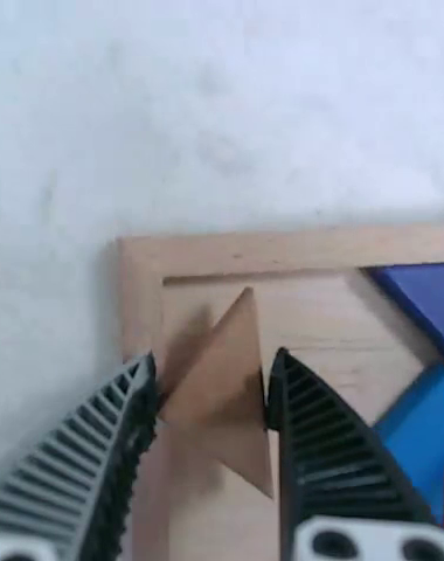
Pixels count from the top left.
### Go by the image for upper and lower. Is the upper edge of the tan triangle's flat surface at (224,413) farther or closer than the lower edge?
closer

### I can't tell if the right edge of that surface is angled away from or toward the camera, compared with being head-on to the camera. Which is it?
away from the camera

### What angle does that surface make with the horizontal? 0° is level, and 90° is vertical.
3 degrees

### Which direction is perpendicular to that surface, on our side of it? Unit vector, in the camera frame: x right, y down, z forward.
(0.22, 0.10, -0.97)

